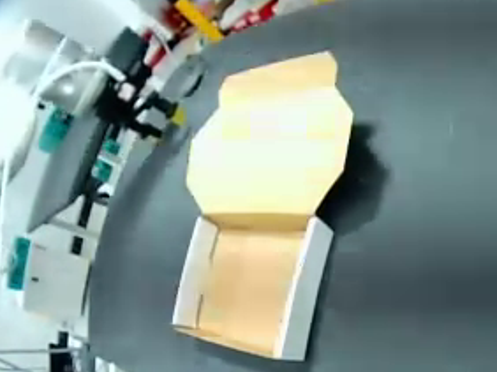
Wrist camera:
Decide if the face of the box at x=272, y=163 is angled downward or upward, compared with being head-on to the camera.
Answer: Upward
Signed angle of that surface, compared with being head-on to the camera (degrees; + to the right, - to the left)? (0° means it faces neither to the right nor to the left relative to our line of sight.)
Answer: -42
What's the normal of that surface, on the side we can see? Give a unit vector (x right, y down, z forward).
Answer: [-0.71, -0.11, -0.70]
